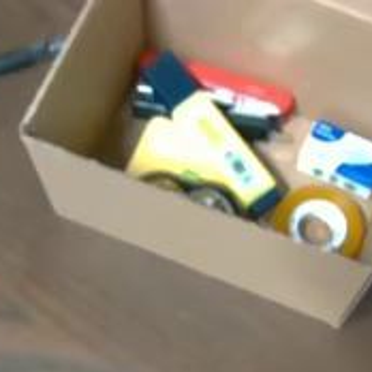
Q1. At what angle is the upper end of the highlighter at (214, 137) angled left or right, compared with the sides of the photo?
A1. 38° left.

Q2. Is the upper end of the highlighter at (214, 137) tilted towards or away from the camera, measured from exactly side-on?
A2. Away from the camera.

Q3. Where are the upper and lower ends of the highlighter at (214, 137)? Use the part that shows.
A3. (154, 60) and (271, 208)

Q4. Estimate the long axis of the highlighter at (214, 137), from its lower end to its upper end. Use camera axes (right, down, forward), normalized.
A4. [-0.61, -0.75, 0.26]

